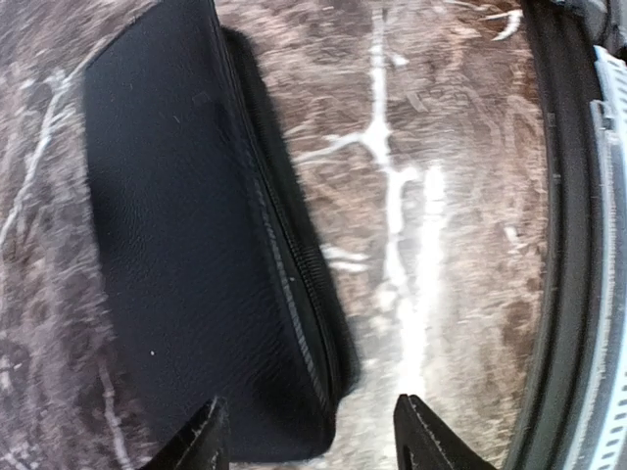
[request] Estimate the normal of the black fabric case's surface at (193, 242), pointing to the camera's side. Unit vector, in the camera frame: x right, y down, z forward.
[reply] [-0.17, -0.06, -0.98]
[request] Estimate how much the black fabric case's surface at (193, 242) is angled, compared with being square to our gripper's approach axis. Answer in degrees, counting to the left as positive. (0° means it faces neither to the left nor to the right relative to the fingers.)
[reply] 12
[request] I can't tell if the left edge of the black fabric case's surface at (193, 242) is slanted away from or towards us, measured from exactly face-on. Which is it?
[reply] Away
